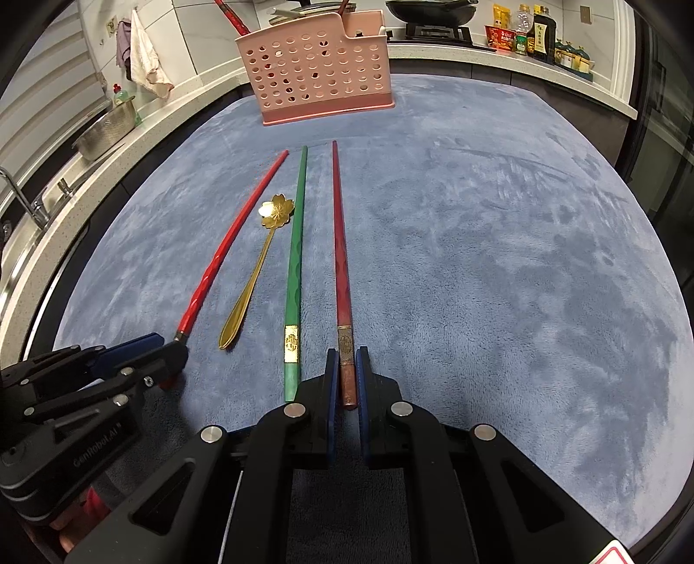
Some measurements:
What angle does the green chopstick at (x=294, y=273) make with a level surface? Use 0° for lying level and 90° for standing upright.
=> 1 degree
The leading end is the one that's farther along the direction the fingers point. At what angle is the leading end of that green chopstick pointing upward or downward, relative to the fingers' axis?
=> up by 41 degrees
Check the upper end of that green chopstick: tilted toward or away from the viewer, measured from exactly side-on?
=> away
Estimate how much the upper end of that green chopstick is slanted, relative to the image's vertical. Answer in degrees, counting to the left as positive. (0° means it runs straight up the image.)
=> -3
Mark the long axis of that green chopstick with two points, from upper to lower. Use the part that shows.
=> (x=305, y=146) and (x=292, y=402)
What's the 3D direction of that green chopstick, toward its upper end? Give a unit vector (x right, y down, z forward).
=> (-0.08, -0.80, 0.59)
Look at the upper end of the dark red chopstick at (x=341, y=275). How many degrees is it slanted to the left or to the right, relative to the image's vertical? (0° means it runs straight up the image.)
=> left by 3 degrees
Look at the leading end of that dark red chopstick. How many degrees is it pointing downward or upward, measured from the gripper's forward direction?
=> up by 41 degrees
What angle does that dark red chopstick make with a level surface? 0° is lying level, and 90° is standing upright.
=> 1 degree
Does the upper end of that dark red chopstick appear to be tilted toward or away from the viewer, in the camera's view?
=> away
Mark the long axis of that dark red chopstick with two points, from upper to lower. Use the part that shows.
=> (x=334, y=141) and (x=350, y=409)
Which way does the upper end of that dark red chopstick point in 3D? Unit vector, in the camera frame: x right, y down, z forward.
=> (-0.06, -0.81, 0.59)
